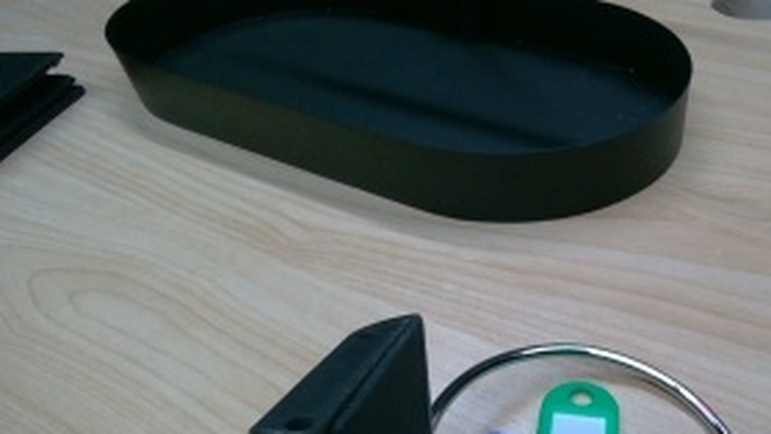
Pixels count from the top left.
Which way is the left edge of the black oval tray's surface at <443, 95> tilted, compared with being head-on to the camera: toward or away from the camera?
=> Away from the camera.
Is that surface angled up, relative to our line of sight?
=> Yes.
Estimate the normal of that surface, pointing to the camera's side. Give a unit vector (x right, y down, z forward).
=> x=-0.21, y=-0.79, z=-0.58
